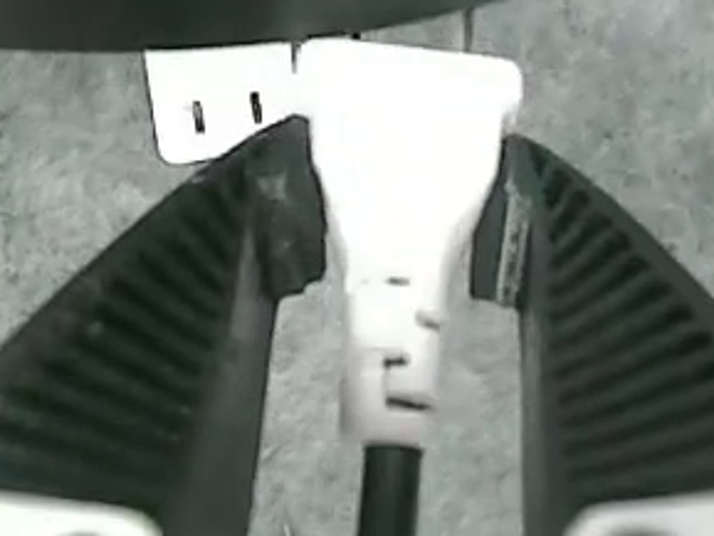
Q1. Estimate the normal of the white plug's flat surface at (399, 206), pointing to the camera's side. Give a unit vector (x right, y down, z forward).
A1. [-0.05, -0.12, -0.99]

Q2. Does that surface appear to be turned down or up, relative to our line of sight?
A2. Up

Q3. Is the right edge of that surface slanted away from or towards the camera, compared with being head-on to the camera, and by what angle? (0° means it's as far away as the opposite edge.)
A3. 1 degree towards

